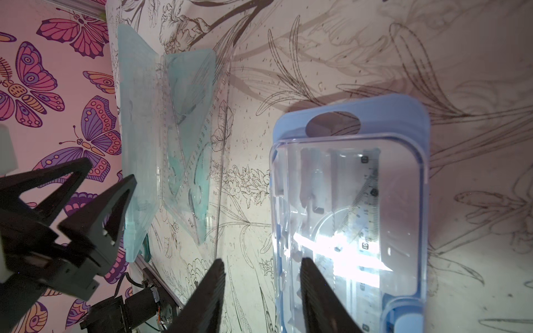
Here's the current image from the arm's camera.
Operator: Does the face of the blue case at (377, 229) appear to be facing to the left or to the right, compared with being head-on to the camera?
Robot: To the left
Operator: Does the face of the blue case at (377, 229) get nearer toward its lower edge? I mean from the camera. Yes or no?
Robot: No
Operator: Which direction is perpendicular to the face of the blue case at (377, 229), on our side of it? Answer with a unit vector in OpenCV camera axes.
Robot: (-0.71, 0.12, -0.69)
